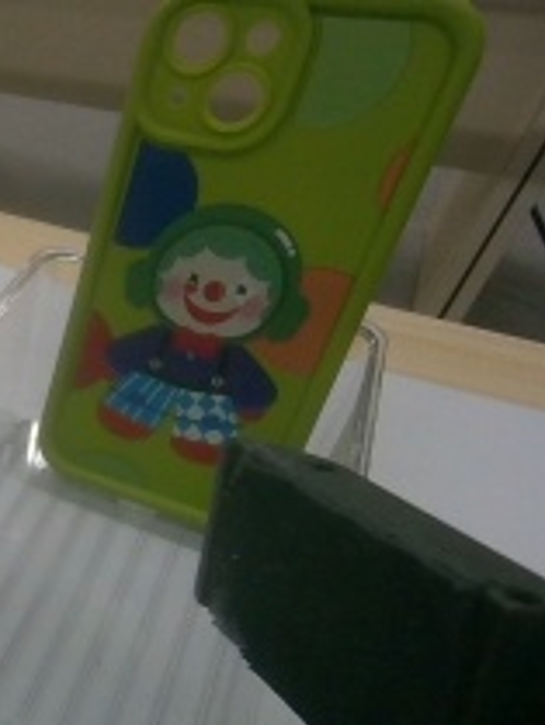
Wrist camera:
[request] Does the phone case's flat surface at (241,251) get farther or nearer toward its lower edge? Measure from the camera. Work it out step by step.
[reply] Normal (right, down, forward): x=-0.02, y=0.28, z=-0.96
Result: farther
